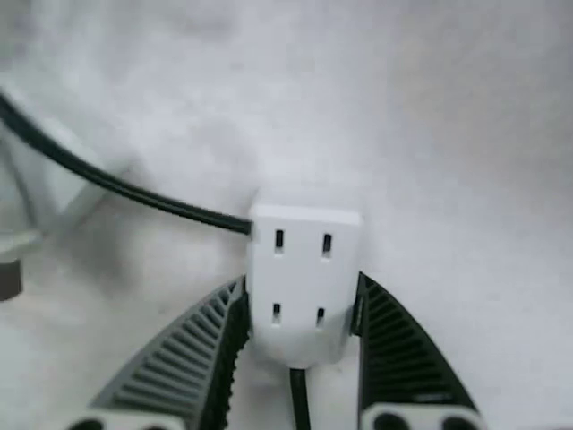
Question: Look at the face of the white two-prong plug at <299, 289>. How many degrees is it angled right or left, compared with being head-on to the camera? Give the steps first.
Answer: Normal (right, down, forward): x=-0.07, y=0.37, z=-0.92
Result: left by 3°

